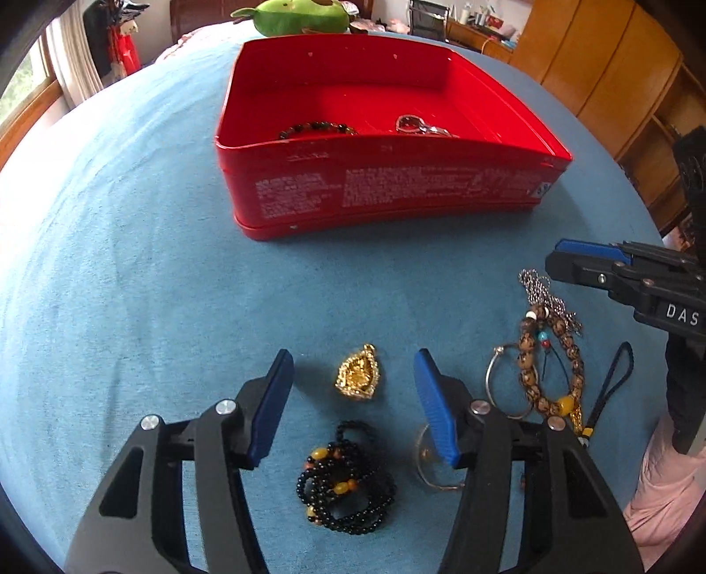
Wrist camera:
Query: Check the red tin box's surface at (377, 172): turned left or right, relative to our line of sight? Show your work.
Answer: Normal (right, down, forward): (0.25, 0.88, -0.40)
Result: Right.
